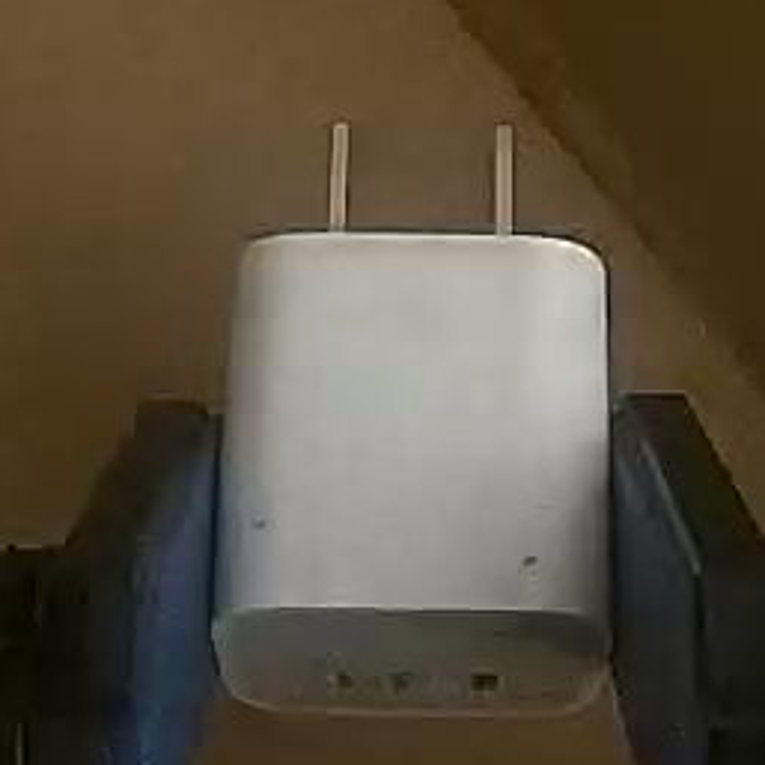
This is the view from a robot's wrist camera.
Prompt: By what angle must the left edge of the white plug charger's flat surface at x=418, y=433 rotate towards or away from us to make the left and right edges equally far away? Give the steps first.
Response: Normal (right, down, forward): [-0.01, -0.42, -0.91]
Result: 0 degrees

